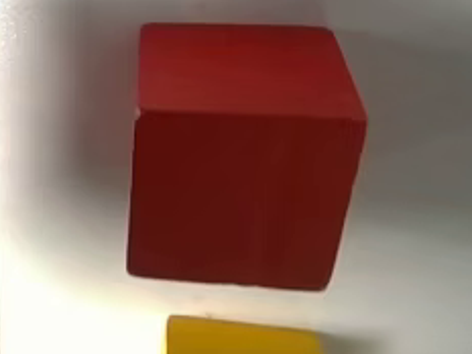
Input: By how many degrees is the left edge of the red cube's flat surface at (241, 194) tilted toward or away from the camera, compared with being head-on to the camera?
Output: 4° toward the camera
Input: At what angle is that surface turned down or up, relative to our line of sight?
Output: 34° down
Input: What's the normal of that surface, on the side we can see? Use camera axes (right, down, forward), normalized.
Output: x=0.06, y=0.54, z=-0.84
